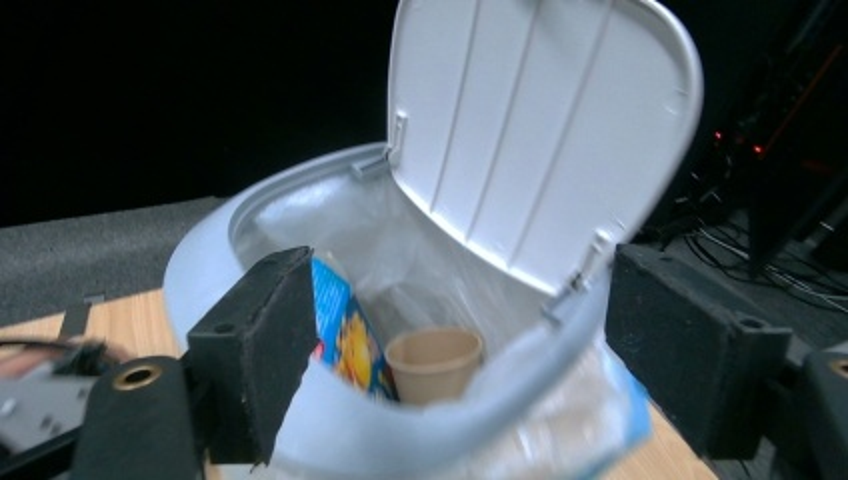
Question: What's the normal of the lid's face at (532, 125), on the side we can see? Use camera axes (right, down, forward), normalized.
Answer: x=-0.70, y=0.32, z=-0.64

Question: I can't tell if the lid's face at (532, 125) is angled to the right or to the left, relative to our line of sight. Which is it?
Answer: Left.

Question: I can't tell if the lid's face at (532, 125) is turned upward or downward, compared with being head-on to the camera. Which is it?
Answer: Down.

